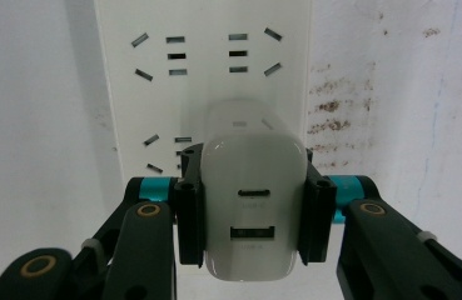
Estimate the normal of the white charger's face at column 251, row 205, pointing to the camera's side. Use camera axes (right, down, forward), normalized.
[0.06, 0.31, -0.95]
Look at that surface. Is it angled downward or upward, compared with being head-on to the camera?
Downward.
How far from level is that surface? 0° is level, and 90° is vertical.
1 degree.
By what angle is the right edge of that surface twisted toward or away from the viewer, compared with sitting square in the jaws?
0 degrees.
